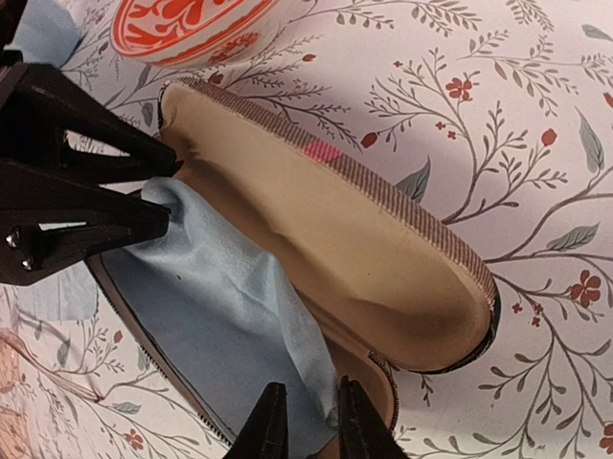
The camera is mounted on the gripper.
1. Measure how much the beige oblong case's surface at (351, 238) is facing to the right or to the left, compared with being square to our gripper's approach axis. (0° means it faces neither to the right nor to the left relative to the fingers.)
to the left by 41 degrees
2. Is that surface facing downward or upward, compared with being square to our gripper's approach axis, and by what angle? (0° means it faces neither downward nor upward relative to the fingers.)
downward by 10 degrees
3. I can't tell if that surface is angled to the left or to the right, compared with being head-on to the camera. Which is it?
to the left
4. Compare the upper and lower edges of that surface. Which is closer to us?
the upper edge
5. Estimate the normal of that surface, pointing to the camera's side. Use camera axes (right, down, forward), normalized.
[-0.65, 0.46, -0.61]
